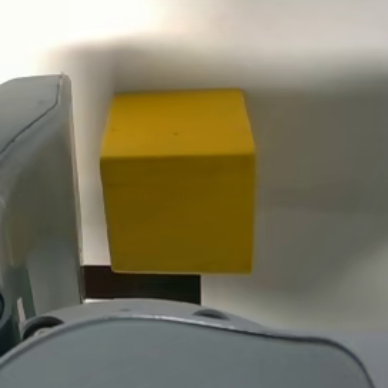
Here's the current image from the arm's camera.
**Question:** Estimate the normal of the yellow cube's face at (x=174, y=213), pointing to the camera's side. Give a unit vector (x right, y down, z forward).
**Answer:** [0.03, 0.51, -0.86]

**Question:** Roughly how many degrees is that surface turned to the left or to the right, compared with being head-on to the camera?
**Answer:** 0 deg

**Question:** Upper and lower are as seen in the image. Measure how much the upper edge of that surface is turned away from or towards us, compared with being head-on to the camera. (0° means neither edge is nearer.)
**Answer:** towards by 33 deg

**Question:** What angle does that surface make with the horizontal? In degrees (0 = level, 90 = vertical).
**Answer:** 4 deg

